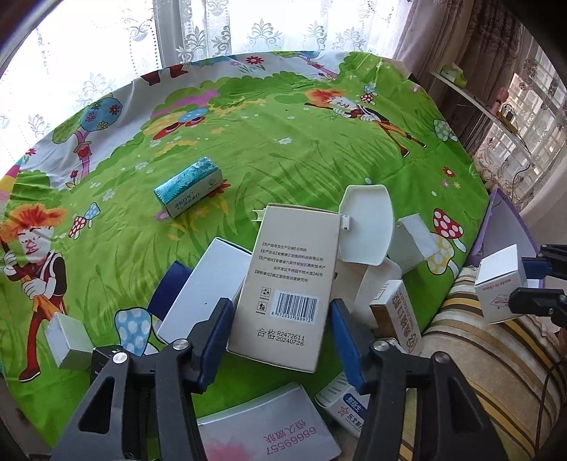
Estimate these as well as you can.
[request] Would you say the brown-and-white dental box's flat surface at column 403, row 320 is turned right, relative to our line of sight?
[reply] Yes.
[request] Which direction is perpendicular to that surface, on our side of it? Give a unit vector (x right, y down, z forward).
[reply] (0.43, -0.21, -0.88)
